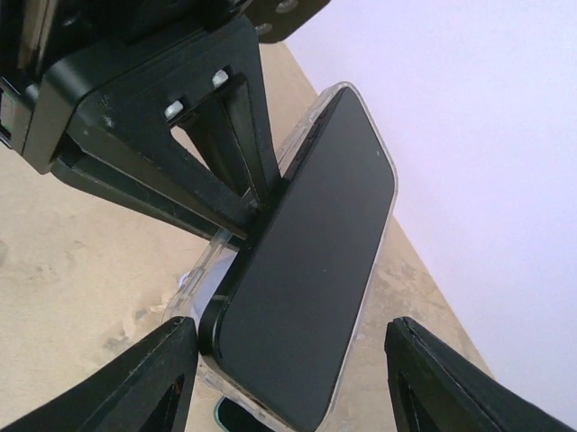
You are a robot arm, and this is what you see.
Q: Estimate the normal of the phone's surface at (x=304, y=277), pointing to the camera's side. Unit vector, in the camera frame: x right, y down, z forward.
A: (0.77, -0.13, -0.63)
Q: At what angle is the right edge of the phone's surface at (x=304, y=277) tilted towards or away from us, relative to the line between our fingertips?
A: 51 deg away.
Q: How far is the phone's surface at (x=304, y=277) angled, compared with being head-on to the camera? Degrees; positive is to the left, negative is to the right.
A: -53
